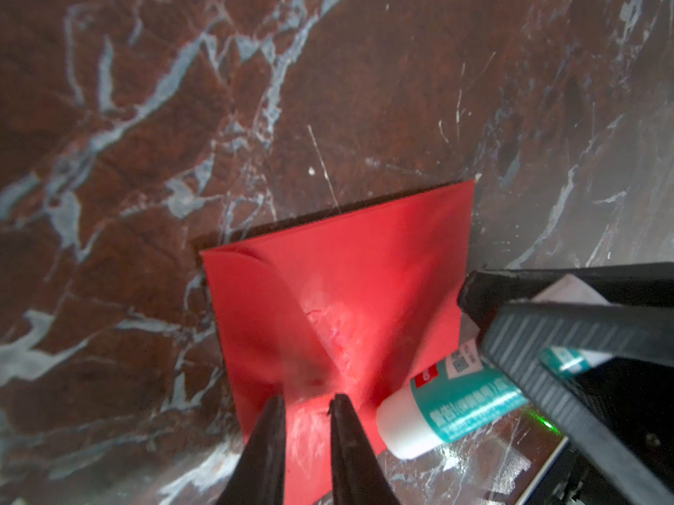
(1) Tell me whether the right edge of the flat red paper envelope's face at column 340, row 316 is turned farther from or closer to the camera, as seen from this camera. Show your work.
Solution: Normal (right, down, forward): x=0.57, y=0.25, z=-0.78
Result: farther from the camera
